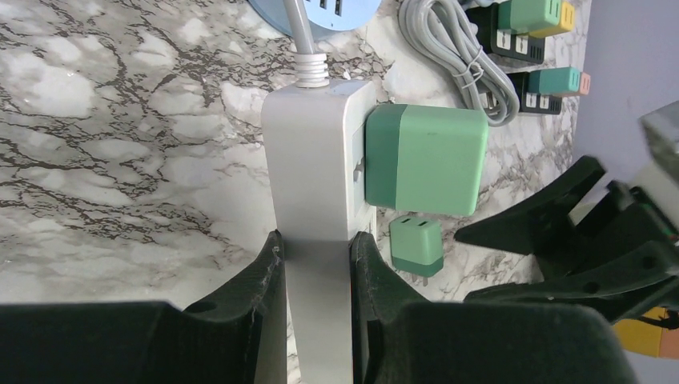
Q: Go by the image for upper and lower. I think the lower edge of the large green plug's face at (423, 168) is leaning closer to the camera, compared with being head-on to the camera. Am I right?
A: no
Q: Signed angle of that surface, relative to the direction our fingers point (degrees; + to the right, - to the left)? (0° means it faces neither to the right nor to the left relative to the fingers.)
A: -14
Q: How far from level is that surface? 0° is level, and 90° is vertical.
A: 58°
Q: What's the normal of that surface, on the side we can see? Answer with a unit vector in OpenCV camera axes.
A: (-0.22, 0.43, -0.87)
